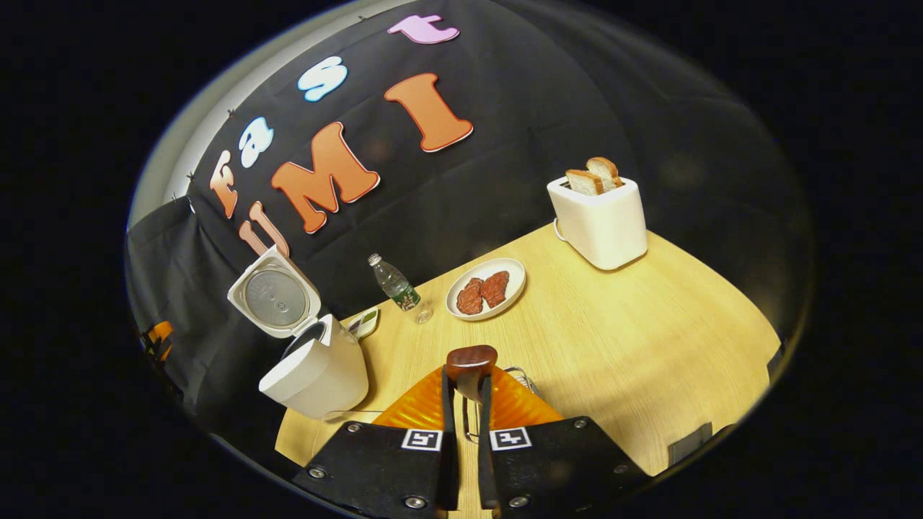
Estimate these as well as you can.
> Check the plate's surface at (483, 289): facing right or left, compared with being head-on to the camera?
left
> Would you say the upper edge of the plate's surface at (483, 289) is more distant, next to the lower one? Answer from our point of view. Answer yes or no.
yes
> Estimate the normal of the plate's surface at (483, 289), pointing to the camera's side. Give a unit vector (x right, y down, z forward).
[-0.51, -0.76, -0.41]
